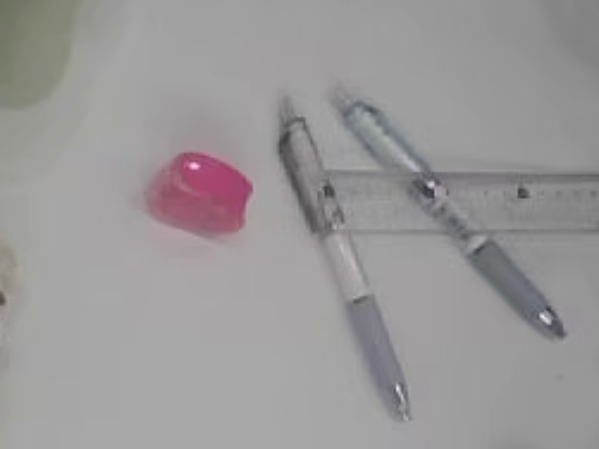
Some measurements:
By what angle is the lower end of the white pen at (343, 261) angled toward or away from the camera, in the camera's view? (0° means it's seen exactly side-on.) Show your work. Ends: lower (408, 419); upper (277, 101)
Axis, upper to lower (right, down, forward): (0.38, 0.91, -0.17)
Result: toward by 8 degrees
